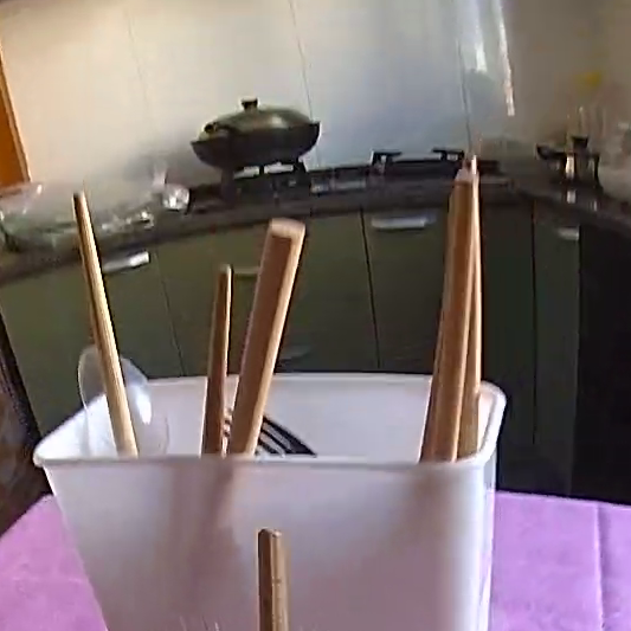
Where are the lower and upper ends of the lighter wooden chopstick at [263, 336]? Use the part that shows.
[240, 455] and [289, 219]

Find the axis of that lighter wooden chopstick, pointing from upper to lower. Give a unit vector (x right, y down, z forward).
(-0.21, 0.85, 0.47)

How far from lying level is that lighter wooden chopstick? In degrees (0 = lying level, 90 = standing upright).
66°

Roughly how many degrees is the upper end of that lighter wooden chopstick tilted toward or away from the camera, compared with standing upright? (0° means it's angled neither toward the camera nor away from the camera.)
toward by 17°

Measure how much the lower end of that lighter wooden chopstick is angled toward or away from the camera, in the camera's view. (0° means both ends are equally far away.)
away by 32°

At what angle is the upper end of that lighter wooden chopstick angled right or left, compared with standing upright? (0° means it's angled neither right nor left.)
right by 18°

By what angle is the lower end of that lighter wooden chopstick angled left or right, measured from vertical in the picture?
left by 12°

